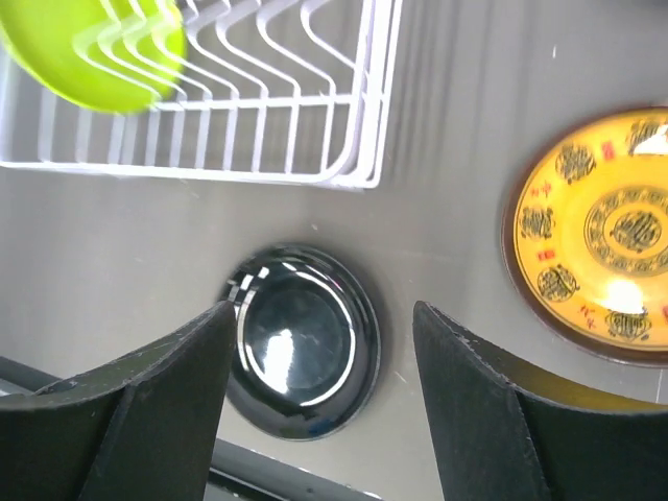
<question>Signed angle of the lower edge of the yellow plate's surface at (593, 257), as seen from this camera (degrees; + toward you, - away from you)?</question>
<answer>3</answer>
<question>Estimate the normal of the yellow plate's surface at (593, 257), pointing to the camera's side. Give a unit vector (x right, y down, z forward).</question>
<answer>[-0.37, -0.06, -0.93]</answer>
